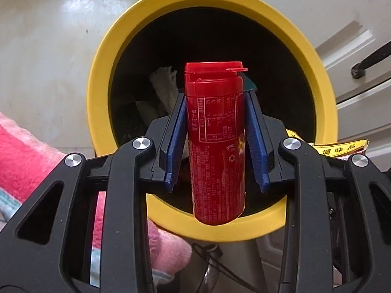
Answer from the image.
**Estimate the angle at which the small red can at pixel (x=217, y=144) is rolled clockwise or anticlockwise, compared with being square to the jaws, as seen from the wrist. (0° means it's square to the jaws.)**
2° anticlockwise

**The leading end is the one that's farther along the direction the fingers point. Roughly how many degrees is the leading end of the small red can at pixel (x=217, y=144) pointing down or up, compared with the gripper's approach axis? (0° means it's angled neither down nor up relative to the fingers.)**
71° up

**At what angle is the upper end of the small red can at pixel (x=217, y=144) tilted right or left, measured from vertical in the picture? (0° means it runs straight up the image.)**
2° left

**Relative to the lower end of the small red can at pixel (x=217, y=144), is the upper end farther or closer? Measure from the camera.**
closer

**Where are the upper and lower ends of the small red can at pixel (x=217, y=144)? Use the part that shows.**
(x=215, y=62) and (x=220, y=224)

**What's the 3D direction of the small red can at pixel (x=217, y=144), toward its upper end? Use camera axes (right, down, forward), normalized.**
(-0.04, -0.93, -0.35)

